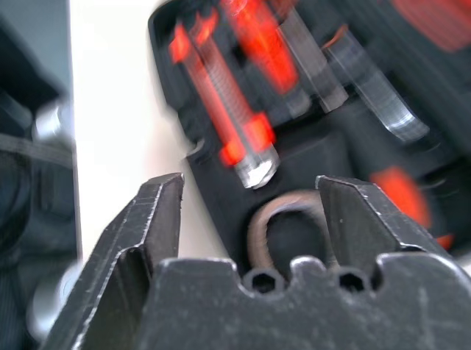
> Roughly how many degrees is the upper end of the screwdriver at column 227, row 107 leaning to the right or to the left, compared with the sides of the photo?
29 deg to the left
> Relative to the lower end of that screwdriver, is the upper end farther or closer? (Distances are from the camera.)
farther
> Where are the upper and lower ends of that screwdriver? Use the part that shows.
column 180, row 22 and column 268, row 182
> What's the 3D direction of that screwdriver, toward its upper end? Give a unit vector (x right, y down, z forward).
[-0.41, -0.83, 0.38]
